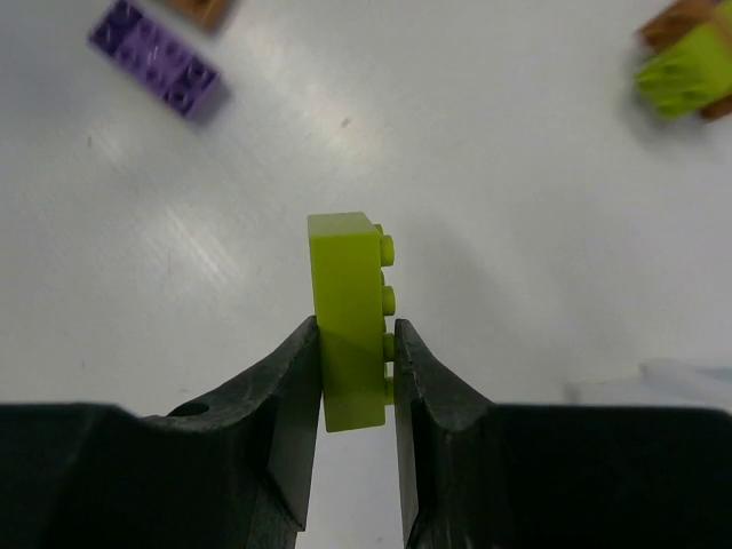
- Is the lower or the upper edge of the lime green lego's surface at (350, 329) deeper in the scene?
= Lower
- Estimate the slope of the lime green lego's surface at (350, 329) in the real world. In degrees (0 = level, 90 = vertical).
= 11 degrees
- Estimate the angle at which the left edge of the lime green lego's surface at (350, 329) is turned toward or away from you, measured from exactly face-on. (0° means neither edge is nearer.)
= 3 degrees toward
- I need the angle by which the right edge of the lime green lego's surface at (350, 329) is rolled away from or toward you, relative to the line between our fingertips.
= 6 degrees away
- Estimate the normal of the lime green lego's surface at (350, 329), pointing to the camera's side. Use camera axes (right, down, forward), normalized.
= x=0.07, y=0.26, z=-0.96
